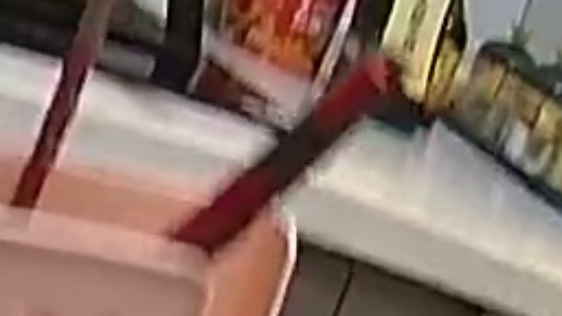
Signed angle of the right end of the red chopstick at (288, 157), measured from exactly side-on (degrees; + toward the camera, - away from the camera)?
15

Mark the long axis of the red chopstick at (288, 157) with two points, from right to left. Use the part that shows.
(390, 63) and (184, 252)

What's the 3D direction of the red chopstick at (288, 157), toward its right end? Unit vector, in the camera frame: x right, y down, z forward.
(0.72, -0.64, -0.25)

